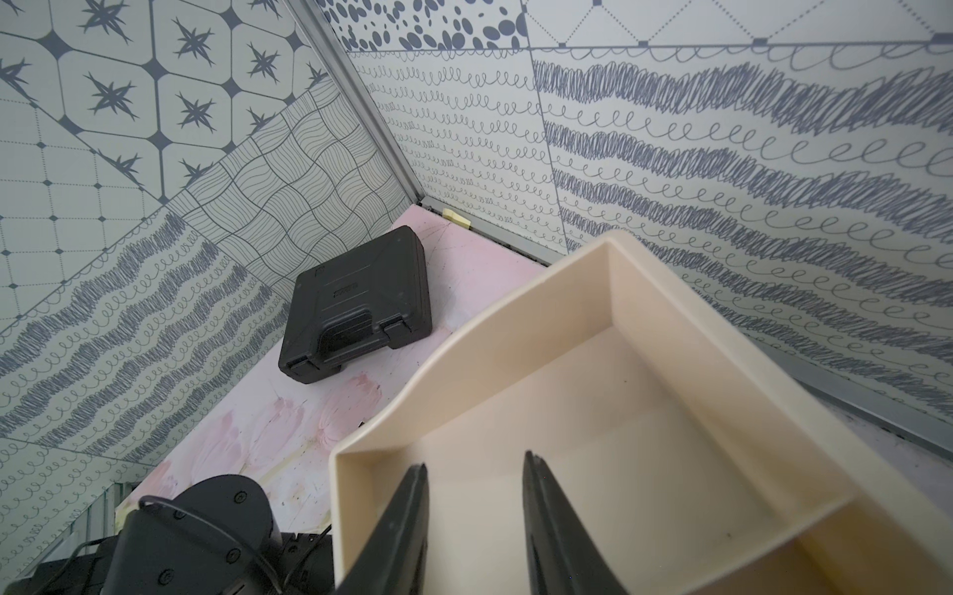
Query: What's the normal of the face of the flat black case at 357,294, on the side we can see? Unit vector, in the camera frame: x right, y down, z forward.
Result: (-0.34, -0.54, -0.77)
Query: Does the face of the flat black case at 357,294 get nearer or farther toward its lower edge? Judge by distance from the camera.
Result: Nearer
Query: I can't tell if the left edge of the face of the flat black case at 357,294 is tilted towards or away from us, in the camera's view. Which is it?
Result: Away from us
